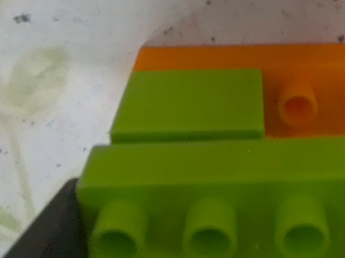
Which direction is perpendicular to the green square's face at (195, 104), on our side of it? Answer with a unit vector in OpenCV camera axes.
(-0.09, -0.76, -0.65)

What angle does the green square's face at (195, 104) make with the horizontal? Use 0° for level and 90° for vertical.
90°

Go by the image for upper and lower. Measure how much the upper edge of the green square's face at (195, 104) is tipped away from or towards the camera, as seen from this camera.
away from the camera by 52°

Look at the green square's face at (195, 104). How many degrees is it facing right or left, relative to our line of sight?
left by 6°

